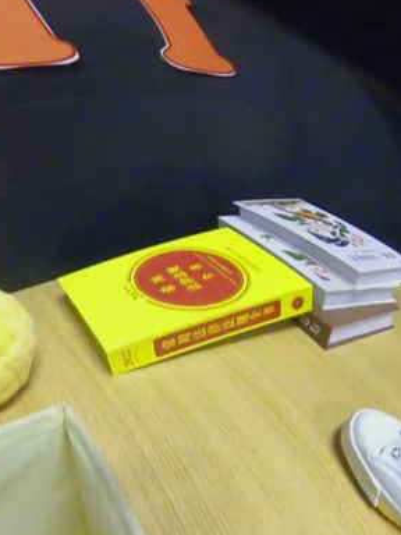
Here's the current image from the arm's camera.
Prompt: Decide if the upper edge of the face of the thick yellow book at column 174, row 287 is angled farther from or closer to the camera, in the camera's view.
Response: Farther

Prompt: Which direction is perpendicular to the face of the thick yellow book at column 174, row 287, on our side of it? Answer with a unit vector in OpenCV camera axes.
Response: [-0.08, -0.83, -0.56]

